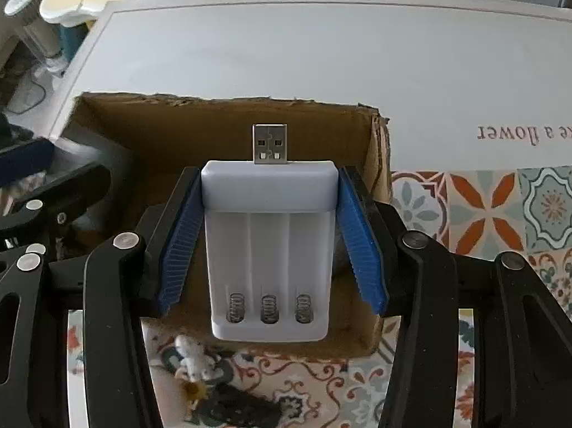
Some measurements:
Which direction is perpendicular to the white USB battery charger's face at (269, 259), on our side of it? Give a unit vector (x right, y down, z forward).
[0.01, 0.29, -0.96]
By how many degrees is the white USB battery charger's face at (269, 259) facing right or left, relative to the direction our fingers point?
left by 3°
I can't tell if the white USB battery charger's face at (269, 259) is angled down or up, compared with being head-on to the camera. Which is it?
down
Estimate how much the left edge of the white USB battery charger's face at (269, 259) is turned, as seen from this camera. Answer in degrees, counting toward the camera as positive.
-3
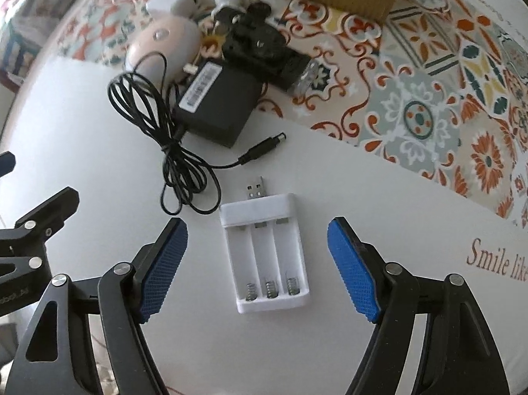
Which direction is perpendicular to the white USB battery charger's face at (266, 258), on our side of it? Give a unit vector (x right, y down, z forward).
[-0.09, -0.02, -1.00]
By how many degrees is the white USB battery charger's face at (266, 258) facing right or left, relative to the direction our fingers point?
left by 8°
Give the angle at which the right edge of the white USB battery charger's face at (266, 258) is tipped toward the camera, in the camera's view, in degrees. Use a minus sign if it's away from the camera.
5
